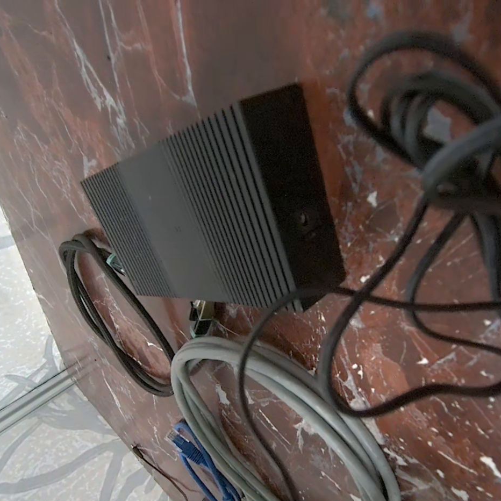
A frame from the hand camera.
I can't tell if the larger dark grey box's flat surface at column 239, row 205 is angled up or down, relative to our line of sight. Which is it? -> Down
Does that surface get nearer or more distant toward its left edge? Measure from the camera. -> More distant
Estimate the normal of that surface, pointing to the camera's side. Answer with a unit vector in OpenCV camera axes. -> [-0.70, 0.40, -0.60]
